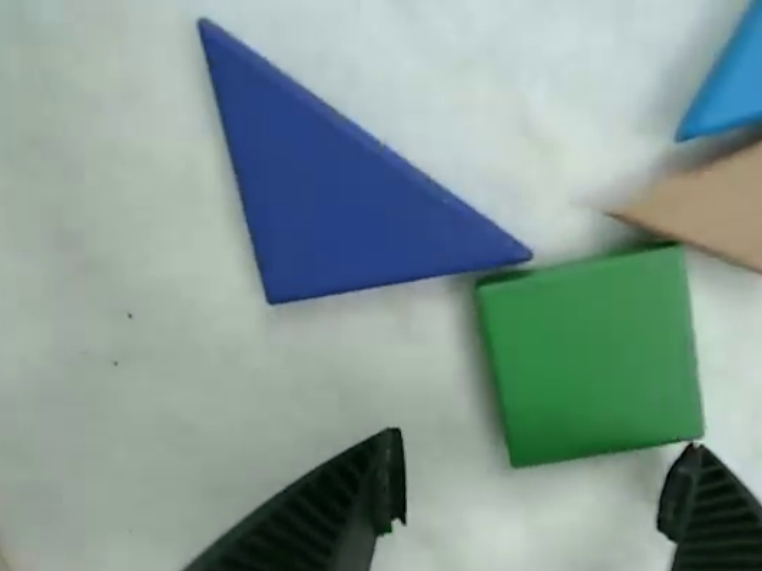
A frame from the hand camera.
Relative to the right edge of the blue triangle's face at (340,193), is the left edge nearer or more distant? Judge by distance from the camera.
More distant
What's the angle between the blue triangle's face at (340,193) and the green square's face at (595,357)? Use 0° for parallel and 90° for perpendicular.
1°
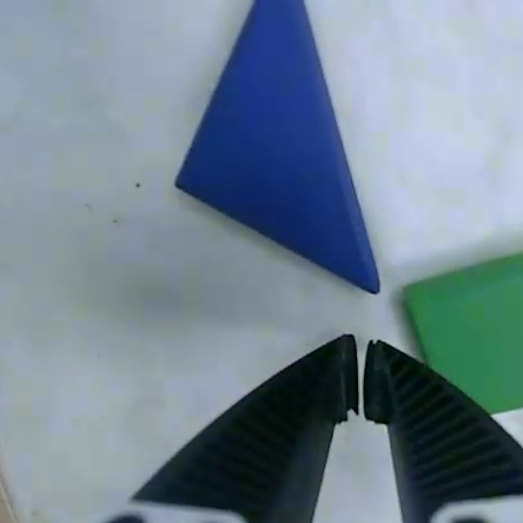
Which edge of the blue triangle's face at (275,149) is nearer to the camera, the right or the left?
The right edge
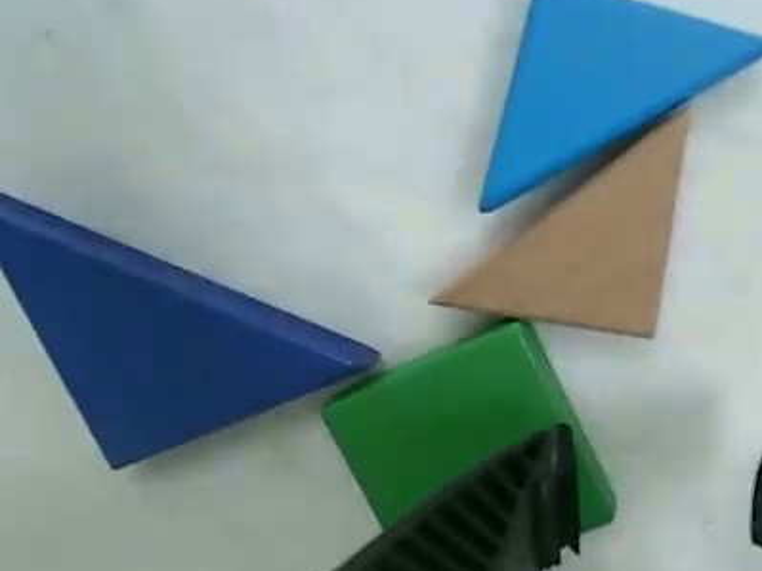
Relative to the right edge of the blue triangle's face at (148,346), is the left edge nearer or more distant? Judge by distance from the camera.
More distant
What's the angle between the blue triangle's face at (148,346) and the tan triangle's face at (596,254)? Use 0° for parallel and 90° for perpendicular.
7°
